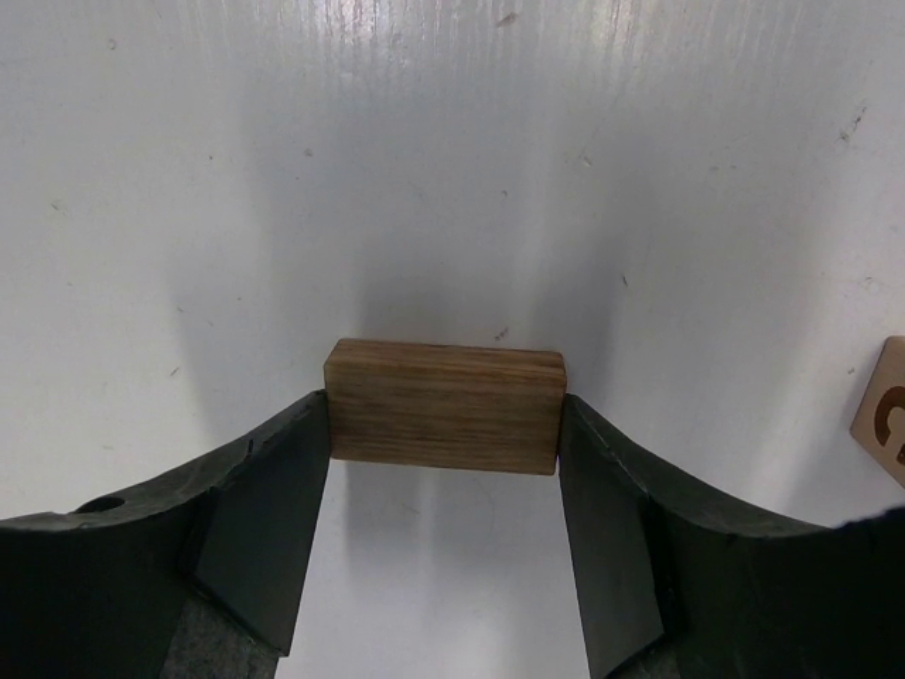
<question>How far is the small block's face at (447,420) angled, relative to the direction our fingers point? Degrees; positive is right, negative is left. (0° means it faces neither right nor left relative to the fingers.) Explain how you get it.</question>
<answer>Normal (right, down, forward): x=-0.08, y=0.38, z=-0.92
Fingers: x=0.02, y=-0.77, z=0.64
Result: -3</answer>
